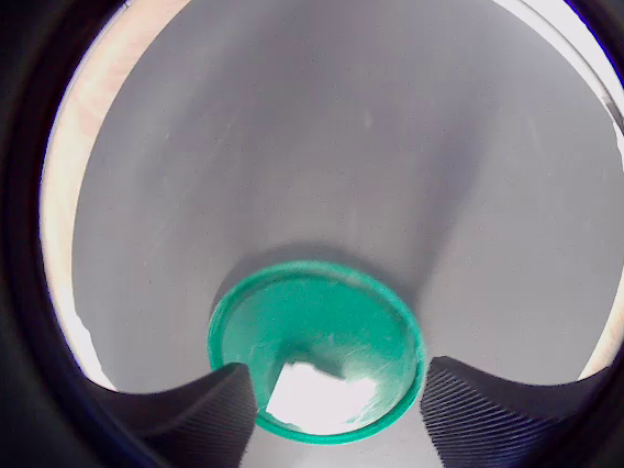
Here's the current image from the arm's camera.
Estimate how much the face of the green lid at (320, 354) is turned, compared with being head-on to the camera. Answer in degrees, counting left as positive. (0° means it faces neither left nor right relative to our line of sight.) 5
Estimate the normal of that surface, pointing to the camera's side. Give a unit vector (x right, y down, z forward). x=-0.10, y=-0.03, z=-0.99
